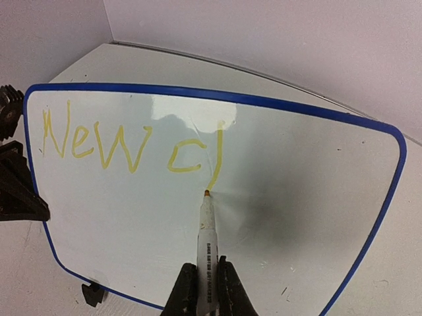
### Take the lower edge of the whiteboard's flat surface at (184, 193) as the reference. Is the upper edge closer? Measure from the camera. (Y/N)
Y

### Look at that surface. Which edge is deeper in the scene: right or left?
left

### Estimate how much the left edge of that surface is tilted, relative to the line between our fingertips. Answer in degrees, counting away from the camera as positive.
11

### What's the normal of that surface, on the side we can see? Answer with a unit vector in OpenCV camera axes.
x=-0.18, y=0.30, z=-0.94

